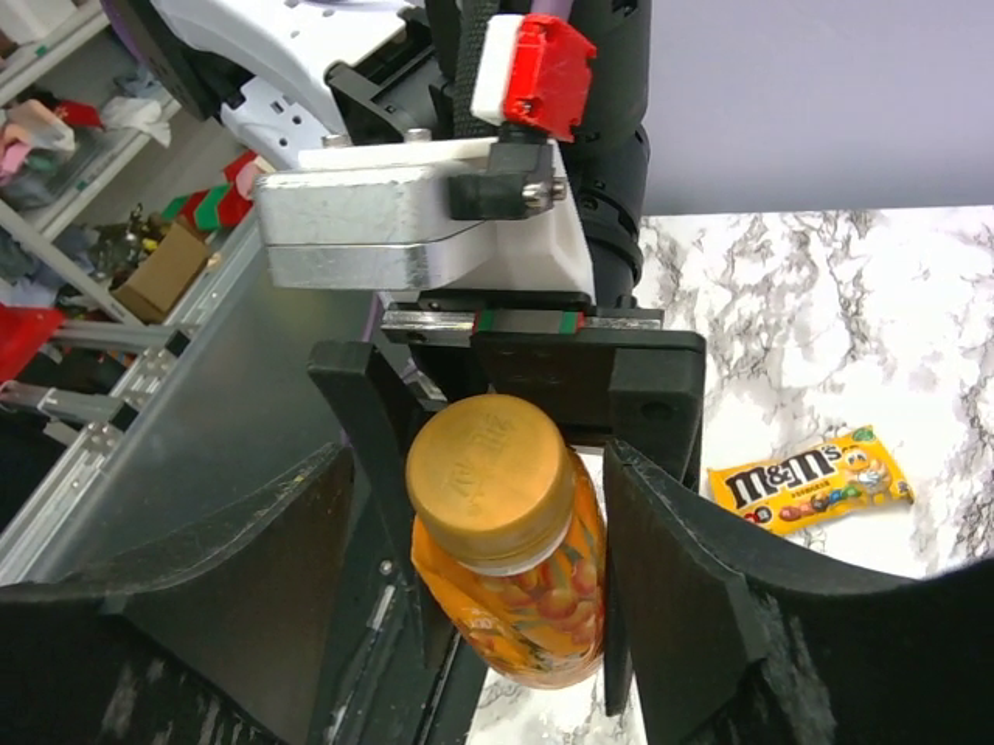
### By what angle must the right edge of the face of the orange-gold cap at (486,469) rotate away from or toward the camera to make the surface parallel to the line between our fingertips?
Turn it away from the camera by 14°.

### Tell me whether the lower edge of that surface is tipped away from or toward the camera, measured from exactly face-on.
Toward.

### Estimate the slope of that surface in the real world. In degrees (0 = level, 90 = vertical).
5°.

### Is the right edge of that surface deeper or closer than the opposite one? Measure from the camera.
Closer.

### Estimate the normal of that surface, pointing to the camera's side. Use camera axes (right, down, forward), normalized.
(-0.25, -0.56, -0.79)

